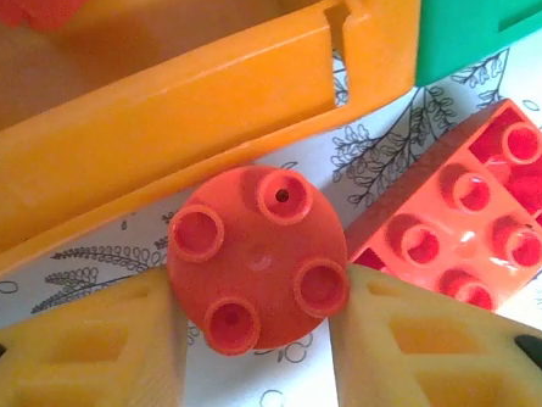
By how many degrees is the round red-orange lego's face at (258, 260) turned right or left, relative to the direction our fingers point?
5 deg right.

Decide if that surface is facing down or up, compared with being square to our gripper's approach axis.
Up.

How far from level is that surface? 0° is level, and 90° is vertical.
4 deg.

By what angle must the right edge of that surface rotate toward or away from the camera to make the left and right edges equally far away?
Turn it 5 deg toward the camera.

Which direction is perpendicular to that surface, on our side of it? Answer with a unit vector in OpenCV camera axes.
x=0.11, y=0.02, z=-0.99

